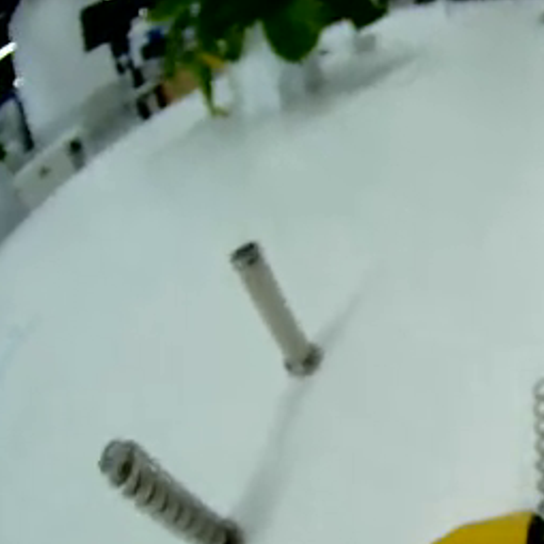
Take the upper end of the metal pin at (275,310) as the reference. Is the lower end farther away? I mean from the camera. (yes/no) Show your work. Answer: Ends: lower (311,372); upper (242,246)
Axis, upper to lower (right, down, forward): x=0.40, y=0.76, z=0.51
Result: Yes
